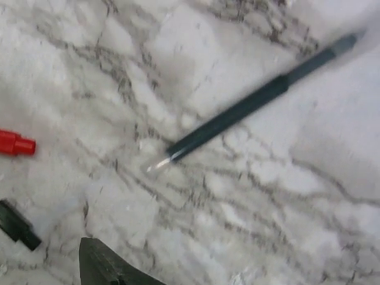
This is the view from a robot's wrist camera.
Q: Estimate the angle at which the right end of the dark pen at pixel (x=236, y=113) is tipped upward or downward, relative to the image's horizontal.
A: 33 degrees upward
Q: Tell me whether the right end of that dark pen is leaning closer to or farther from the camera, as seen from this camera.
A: farther from the camera
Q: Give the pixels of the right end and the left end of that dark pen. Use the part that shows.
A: (x=365, y=29) and (x=144, y=173)
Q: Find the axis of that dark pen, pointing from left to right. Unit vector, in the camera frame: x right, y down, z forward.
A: (0.80, -0.55, 0.24)
